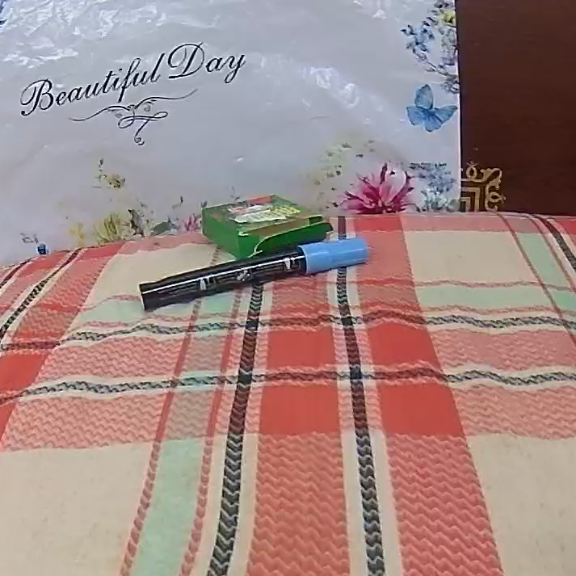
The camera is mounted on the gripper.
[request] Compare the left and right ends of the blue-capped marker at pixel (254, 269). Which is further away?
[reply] right
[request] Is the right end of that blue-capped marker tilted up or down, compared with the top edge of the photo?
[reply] up
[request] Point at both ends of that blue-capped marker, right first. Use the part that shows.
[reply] (367, 248) and (141, 297)
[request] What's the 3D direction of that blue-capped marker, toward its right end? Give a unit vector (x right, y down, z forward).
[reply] x=0.94, y=-0.21, z=0.27
